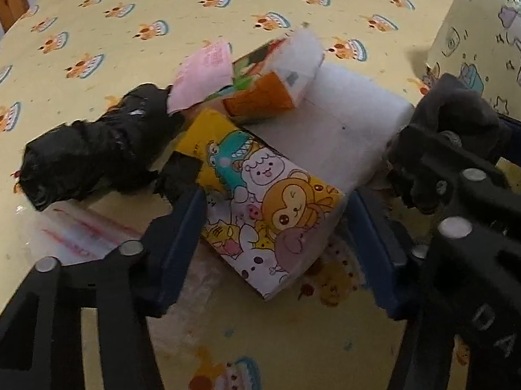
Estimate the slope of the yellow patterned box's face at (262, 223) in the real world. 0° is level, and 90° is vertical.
38°

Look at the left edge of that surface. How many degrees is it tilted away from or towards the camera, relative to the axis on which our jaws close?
Away by 24°

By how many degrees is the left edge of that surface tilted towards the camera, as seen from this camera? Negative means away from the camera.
-25

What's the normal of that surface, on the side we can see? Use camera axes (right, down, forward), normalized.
(-0.44, -0.03, -0.90)

